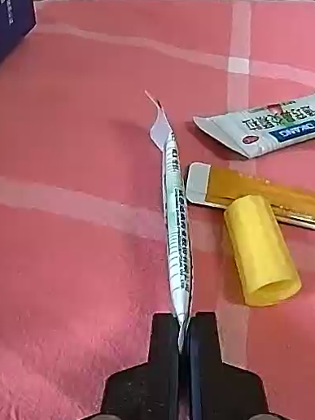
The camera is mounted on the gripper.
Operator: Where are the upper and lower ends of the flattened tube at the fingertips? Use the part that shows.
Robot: x=162, y=100 and x=187, y=332
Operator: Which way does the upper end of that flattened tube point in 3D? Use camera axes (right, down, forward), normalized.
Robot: x=-0.06, y=-0.78, z=0.62
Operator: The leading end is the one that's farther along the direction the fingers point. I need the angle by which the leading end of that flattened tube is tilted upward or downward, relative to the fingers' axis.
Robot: 36 deg up
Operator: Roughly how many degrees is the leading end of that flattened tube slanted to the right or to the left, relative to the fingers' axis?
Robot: 6 deg left
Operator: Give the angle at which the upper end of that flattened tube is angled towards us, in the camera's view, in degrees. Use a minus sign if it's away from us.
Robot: -40
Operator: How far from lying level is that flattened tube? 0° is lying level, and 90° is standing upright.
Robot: 1 deg
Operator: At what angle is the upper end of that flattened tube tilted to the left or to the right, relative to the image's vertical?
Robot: 6 deg left
